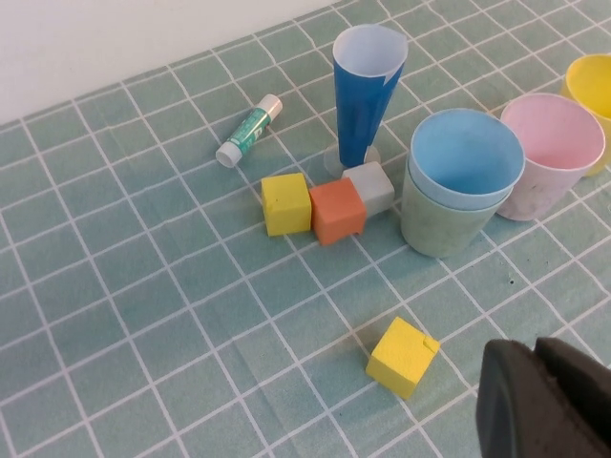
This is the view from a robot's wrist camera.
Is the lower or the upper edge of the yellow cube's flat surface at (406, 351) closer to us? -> Lower
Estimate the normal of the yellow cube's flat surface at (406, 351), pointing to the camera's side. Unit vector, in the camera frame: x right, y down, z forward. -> x=0.04, y=-0.54, z=-0.84
